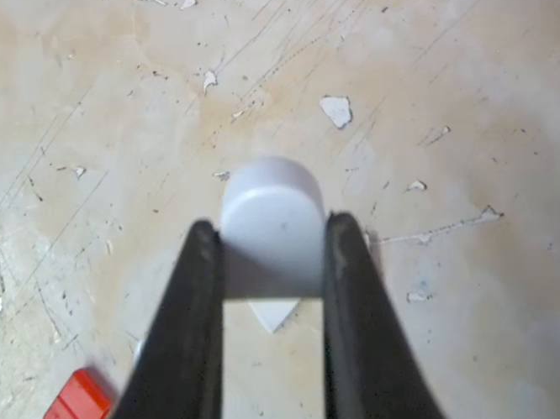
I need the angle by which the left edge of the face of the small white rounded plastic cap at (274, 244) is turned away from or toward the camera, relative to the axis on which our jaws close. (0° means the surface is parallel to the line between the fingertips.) 5 deg toward the camera
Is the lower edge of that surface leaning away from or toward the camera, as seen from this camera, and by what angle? 33 deg away from the camera
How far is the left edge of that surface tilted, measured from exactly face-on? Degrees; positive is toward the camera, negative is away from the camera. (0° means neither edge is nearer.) 7
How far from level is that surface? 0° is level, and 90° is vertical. 38 deg
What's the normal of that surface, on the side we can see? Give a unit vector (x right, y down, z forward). x=0.11, y=0.51, z=-0.86
